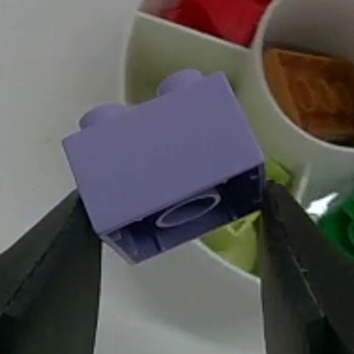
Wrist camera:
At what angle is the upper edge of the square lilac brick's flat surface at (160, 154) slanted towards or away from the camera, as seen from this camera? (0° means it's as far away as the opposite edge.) 17° away
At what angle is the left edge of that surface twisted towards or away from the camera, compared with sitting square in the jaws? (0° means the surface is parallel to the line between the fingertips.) 5° away
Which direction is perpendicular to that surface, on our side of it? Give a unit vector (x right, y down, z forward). (-0.14, -0.27, -0.95)
